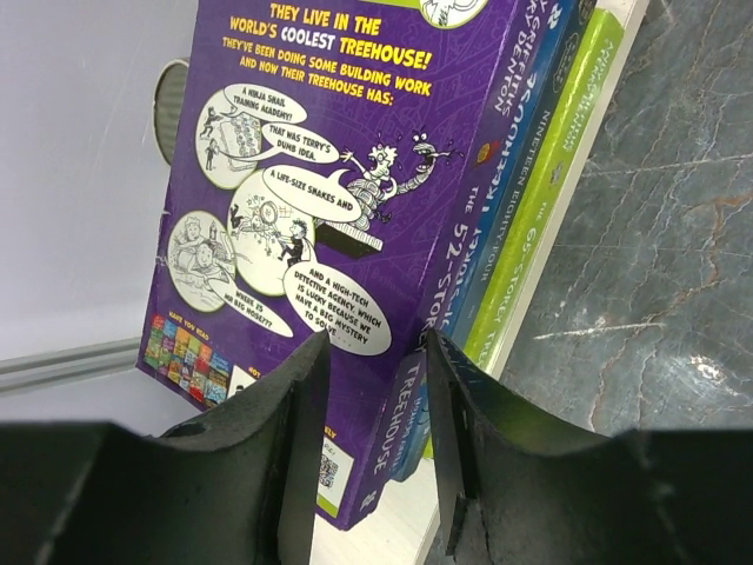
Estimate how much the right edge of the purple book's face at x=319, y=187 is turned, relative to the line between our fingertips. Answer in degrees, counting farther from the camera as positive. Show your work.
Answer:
Normal (right, down, forward): (-0.49, 0.11, -0.86)
Line between the fingertips: (1.00, -0.01, -0.02)
Result: -29
